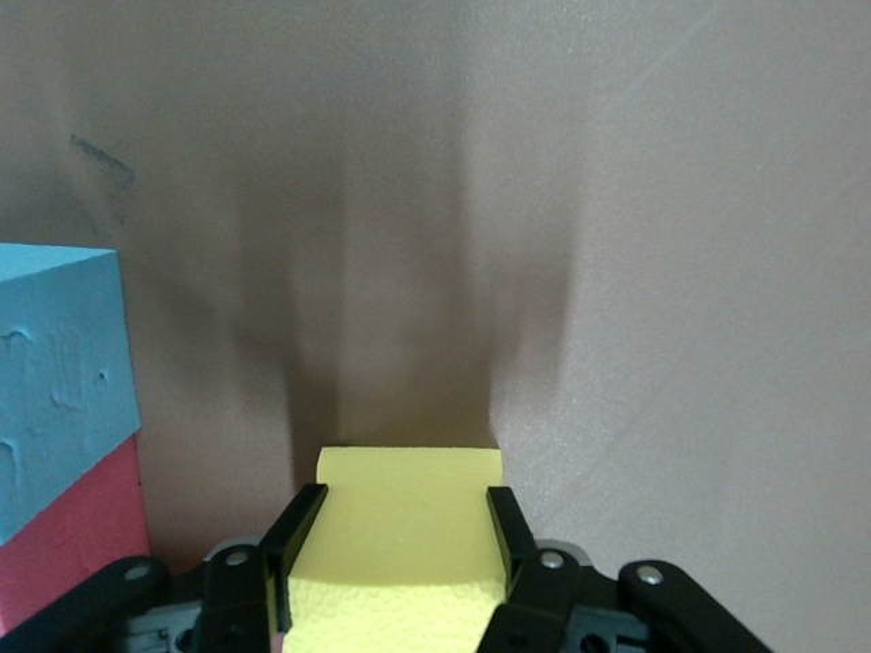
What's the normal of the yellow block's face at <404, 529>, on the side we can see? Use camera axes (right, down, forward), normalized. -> [0.02, -0.93, -0.35]
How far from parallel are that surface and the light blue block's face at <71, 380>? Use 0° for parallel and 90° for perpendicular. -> 89°
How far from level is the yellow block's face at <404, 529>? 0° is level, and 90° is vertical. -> 86°
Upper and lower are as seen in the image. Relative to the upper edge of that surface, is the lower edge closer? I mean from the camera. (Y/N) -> Y
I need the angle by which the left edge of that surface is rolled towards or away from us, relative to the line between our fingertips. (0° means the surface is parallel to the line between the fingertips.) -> Towards by 3°
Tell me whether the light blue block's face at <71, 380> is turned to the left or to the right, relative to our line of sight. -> Right
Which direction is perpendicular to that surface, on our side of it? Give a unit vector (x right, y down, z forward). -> [1.00, 0.04, -0.02]
